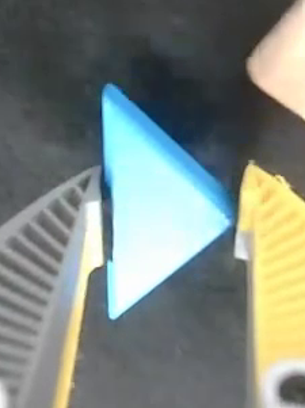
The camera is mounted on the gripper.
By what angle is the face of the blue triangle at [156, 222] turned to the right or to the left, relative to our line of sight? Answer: 8° left.
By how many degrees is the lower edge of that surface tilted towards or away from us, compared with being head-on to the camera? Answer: 35° away.
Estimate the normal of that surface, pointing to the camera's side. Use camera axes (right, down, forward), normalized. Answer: (-0.12, 0.54, -0.83)
